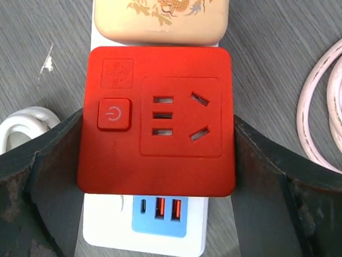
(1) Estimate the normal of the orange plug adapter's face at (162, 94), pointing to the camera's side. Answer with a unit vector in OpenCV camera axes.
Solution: (-0.02, -0.07, -1.00)
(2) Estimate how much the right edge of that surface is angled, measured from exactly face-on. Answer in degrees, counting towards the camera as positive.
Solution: 3
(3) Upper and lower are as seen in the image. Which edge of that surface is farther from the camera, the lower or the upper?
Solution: the upper edge
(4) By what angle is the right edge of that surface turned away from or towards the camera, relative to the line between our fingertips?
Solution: towards the camera by 2°
